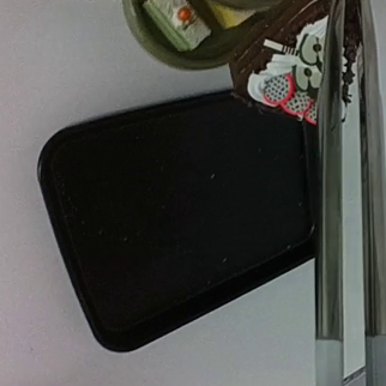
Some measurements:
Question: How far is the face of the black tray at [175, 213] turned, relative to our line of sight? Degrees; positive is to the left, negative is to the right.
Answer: -25

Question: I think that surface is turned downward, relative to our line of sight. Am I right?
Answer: Yes

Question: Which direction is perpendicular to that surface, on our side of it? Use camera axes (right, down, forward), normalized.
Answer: x=0.44, y=0.20, z=-0.87

